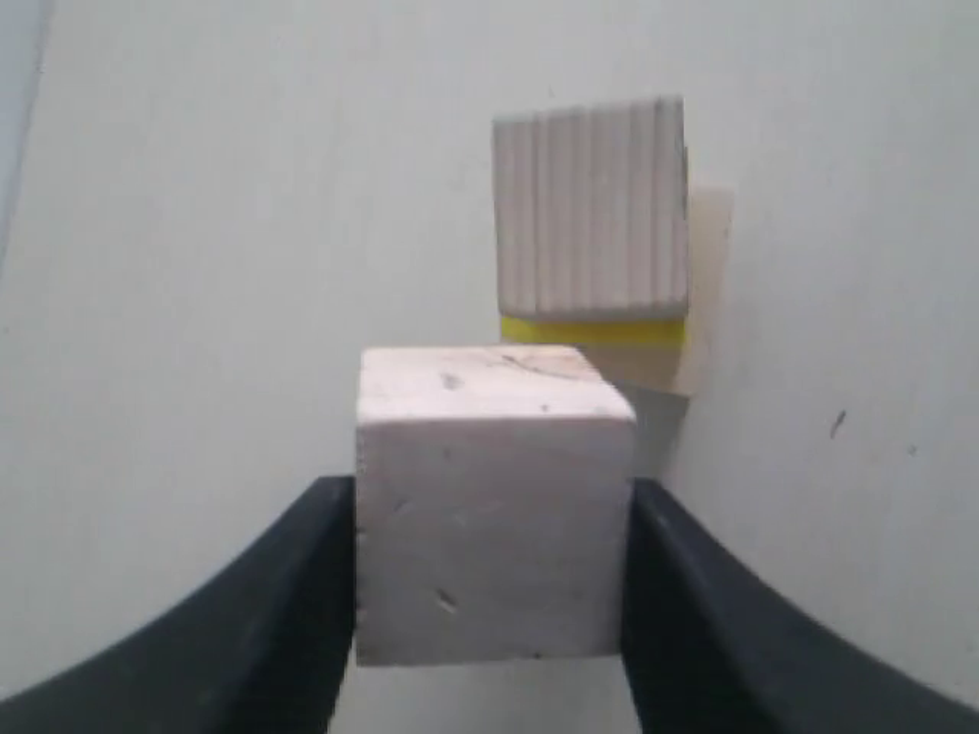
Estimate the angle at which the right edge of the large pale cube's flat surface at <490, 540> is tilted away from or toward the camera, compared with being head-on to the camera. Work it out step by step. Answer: Normal (right, down, forward): x=0.07, y=0.14, z=-0.99
Result: 5° away from the camera.
